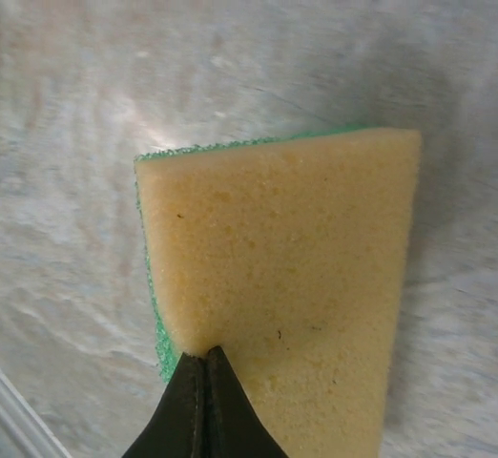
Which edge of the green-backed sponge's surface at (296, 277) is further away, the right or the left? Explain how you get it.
Normal (right, down, forward): (0.50, 0.28, -0.82)
Result: The right edge
